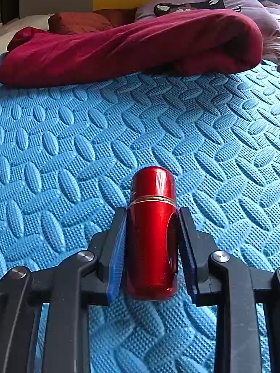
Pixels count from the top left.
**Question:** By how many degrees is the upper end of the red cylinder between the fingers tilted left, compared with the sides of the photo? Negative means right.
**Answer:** -1

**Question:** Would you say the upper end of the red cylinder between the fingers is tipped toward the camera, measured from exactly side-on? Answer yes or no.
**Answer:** no

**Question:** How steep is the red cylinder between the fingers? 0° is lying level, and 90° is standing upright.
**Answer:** 5 deg

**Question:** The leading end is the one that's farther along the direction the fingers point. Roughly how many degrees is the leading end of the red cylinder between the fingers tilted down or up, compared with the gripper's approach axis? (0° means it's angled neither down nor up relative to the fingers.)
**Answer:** 40 deg up

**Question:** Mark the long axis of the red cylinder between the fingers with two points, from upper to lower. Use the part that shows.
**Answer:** (152,166) and (150,300)

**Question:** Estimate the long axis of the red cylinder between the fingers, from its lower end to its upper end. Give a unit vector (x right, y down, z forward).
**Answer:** (0.04, -0.89, 0.45)

